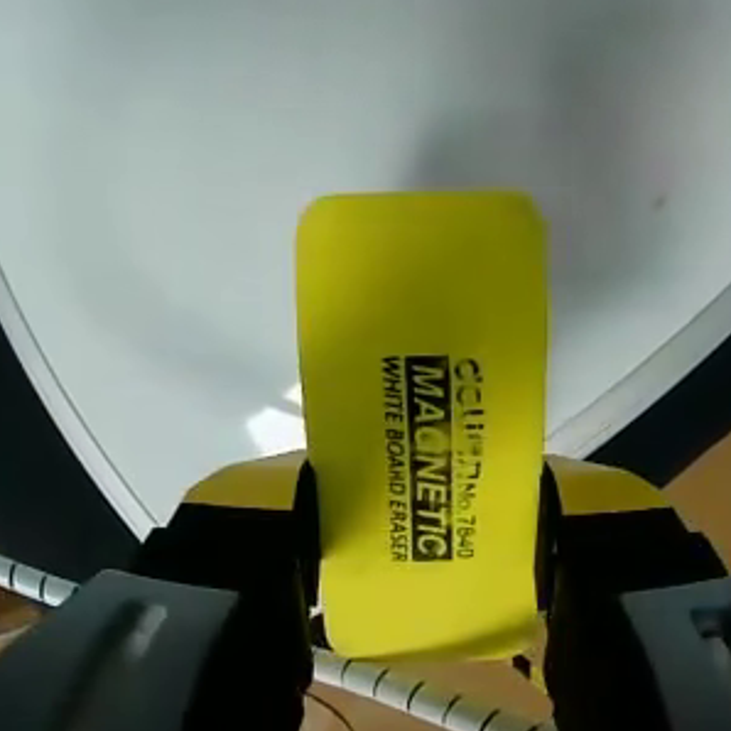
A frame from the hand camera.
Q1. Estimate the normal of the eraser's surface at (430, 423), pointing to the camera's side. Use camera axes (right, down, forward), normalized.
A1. (-0.12, 0.17, -0.98)

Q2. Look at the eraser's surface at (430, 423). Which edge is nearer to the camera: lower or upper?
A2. the upper edge

